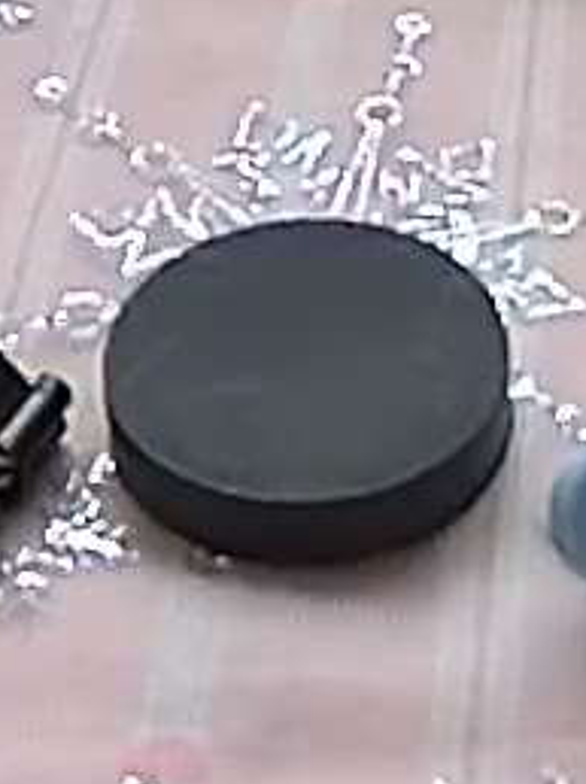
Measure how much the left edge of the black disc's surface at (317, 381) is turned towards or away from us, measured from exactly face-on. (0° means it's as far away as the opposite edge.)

away from us by 4 degrees

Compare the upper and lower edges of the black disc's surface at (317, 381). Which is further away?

the upper edge

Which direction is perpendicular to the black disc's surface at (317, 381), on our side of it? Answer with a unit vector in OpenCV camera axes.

x=-0.06, y=-0.69, z=-0.73

